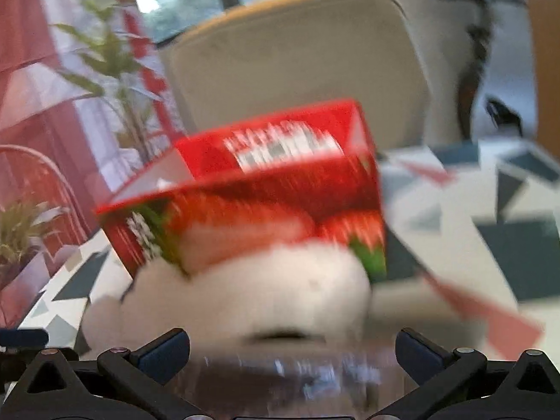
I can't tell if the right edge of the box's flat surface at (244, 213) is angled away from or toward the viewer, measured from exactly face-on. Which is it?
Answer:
Toward the viewer
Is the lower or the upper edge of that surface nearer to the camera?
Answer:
The upper edge
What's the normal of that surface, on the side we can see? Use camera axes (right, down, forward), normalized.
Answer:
[-0.18, 0.49, -0.85]
